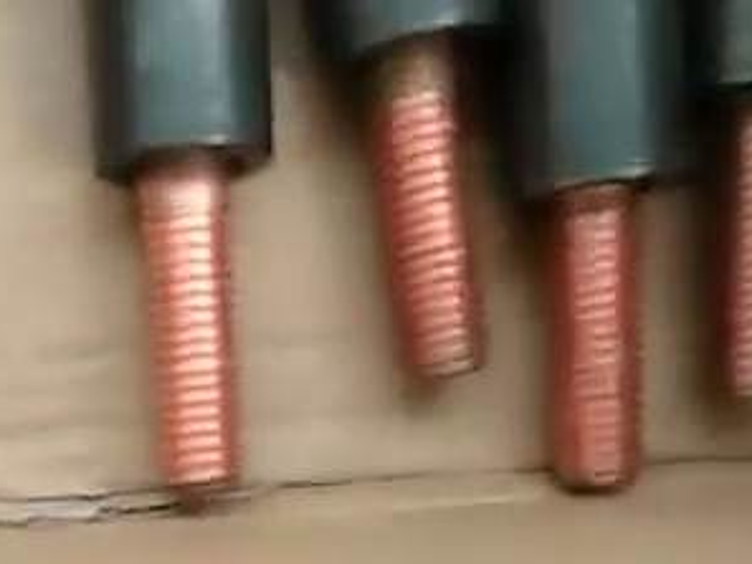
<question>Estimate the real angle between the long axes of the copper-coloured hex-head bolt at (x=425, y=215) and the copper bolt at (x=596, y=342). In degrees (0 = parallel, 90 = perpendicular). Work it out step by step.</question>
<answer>Ends: upper (x=404, y=40); lower (x=445, y=377)
Axis, lower to upper (right, down, forward): x=-0.16, y=-0.99, z=-0.02
Other ends: upper (x=598, y=185); lower (x=594, y=491)
Other axis, lower to upper: x=-0.07, y=-1.00, z=-0.01
Result: 6°</answer>
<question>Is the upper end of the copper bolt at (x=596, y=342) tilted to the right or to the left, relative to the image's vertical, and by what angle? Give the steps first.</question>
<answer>Ends: upper (x=598, y=185); lower (x=594, y=491)
Result: 1° to the right</answer>
